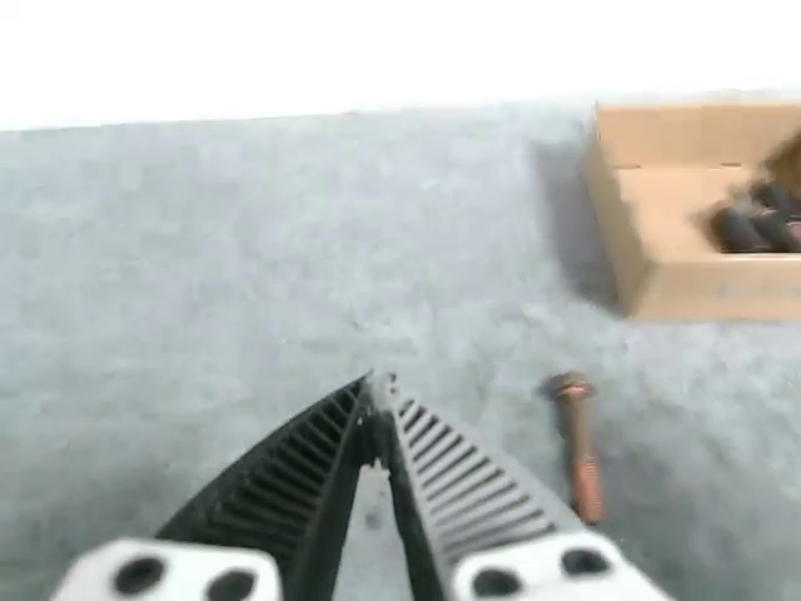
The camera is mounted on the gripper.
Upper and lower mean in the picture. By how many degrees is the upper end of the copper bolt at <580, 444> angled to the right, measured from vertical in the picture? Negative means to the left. -7
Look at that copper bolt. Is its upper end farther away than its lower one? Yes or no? Yes
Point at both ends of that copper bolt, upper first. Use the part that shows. <571, 373> and <589, 521>
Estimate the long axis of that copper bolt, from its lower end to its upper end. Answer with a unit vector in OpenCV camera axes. (0.11, -0.73, 0.67)
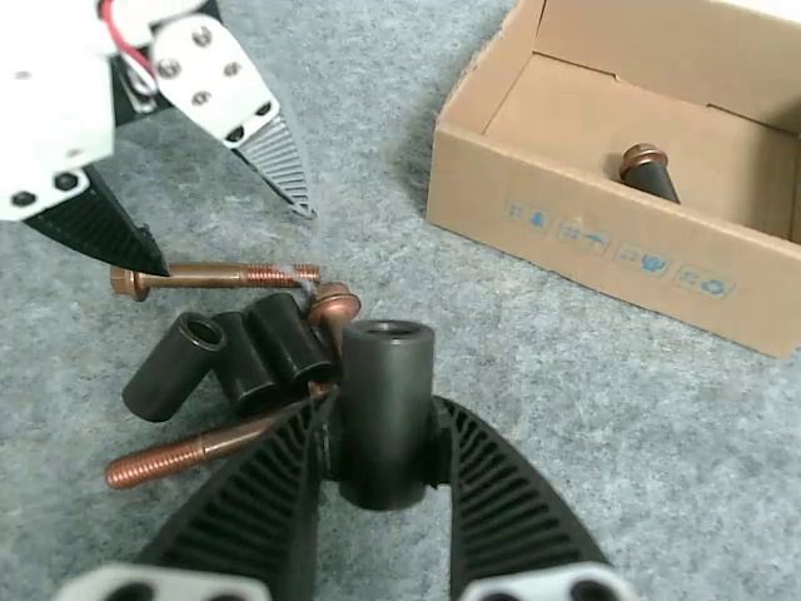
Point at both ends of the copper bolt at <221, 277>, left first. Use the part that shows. <110, 281> and <320, 273>
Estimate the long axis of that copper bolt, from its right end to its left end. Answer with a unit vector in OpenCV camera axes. (-0.99, 0.05, -0.15)
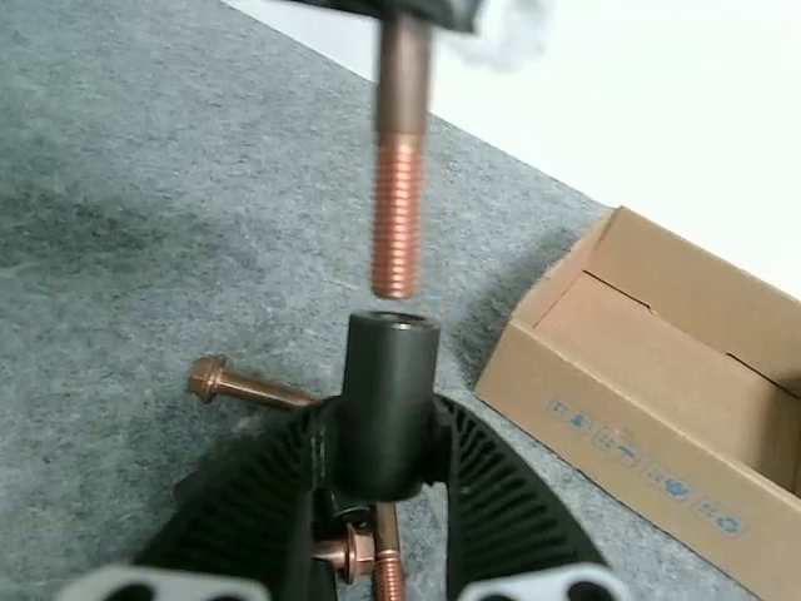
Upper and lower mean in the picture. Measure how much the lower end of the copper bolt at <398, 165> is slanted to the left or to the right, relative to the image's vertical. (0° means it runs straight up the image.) To the left by 3 deg
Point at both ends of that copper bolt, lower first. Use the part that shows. <391, 298> and <407, 14>
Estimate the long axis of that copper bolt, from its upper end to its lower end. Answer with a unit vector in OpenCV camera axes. (-0.06, 0.95, 0.29)
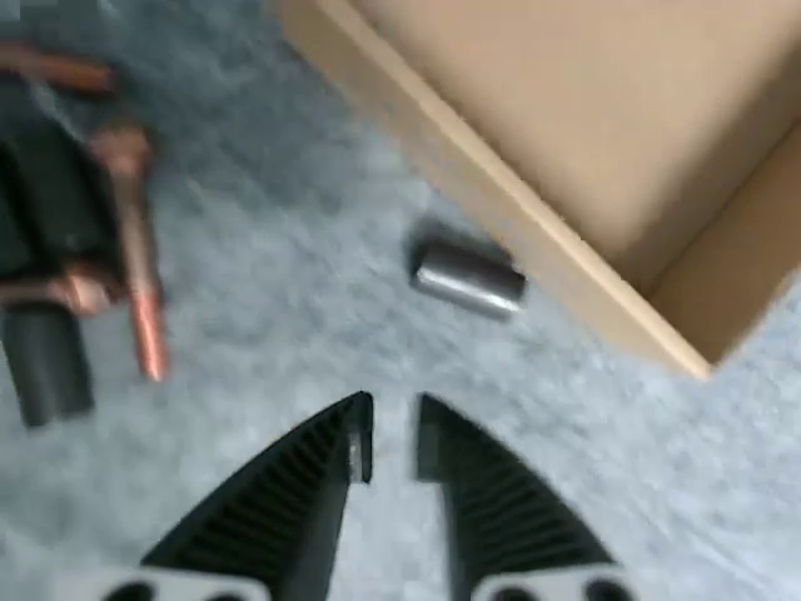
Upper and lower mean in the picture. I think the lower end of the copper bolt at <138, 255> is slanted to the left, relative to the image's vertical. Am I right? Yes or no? No
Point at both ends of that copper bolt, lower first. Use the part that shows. <158, 381> and <117, 123>
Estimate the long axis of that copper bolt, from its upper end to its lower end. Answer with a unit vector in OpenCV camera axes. (0.06, 0.98, 0.20)
